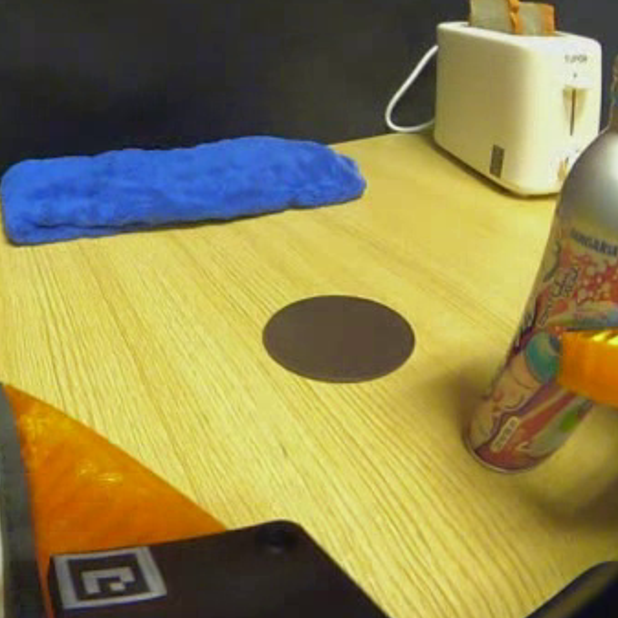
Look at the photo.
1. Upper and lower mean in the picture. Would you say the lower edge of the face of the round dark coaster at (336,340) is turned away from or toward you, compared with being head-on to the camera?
toward
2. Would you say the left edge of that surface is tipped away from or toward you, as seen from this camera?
toward
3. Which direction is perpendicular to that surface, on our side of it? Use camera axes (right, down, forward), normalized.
[0.14, -0.83, -0.54]
